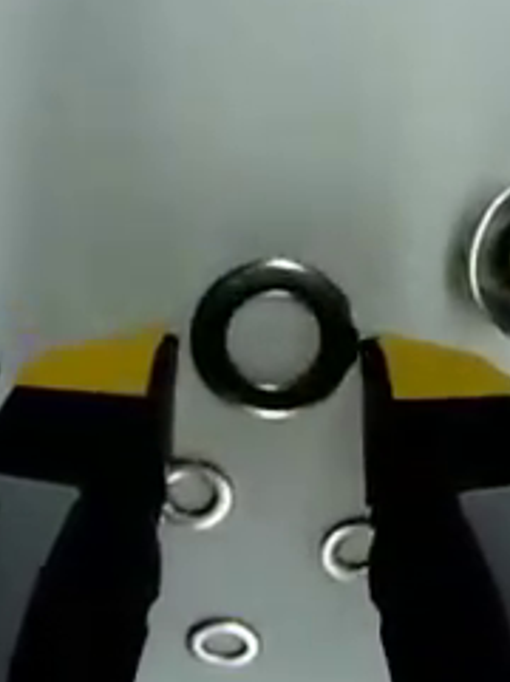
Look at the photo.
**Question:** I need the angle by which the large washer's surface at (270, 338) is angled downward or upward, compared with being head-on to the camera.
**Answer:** down by 13°

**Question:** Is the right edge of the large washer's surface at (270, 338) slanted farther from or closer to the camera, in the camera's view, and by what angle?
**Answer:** farther by 2°

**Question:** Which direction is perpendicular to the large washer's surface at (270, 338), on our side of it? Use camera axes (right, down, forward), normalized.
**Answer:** x=0.00, y=0.22, z=-0.98

